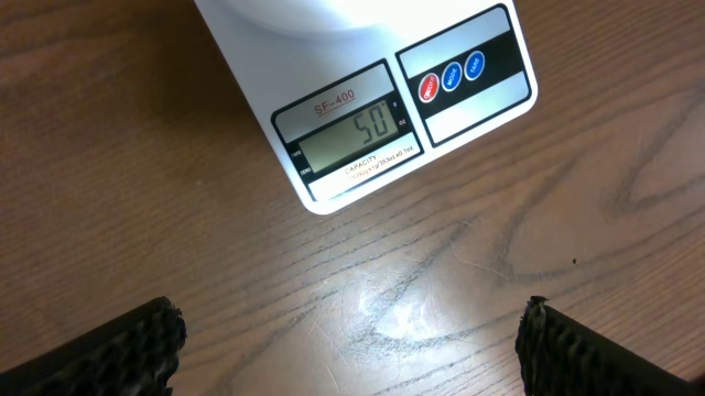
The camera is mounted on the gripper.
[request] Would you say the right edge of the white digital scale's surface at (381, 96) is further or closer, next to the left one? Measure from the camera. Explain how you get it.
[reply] Normal (right, down, forward): (0.18, 0.21, -0.96)
Result: Further
